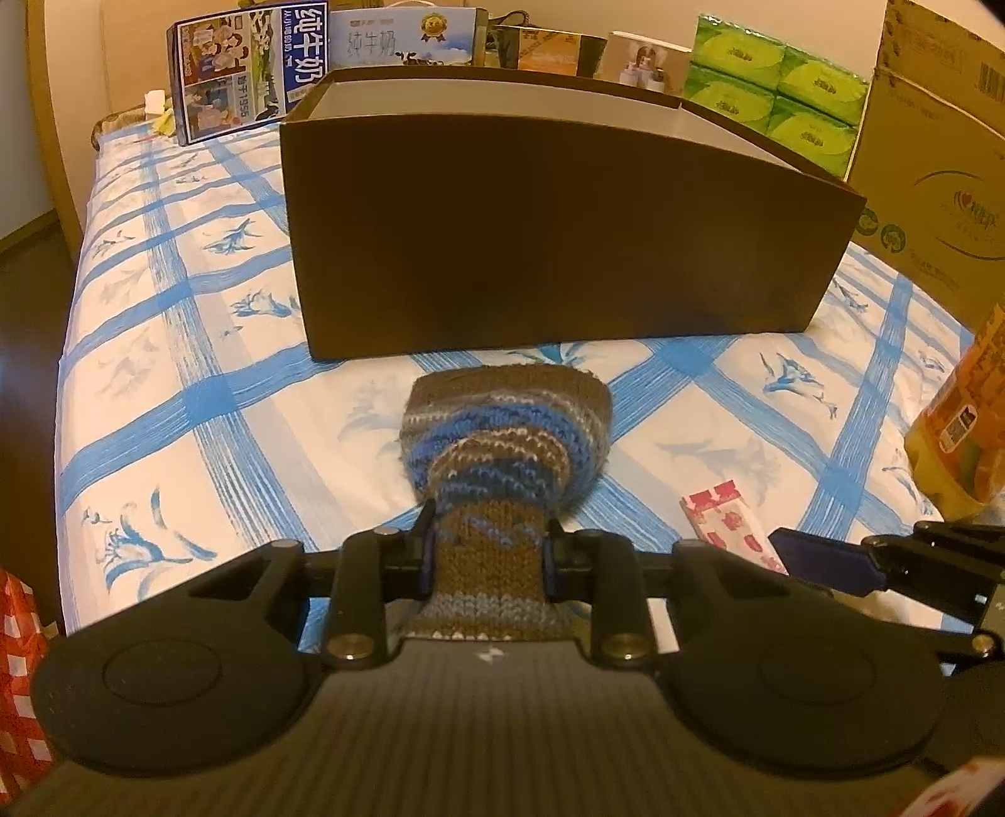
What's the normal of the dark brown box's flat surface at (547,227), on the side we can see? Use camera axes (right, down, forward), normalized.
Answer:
x=0.23, y=0.72, z=-0.65
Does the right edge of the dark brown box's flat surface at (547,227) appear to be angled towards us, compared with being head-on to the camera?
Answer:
no
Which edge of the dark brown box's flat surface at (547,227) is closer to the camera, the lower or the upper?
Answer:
upper
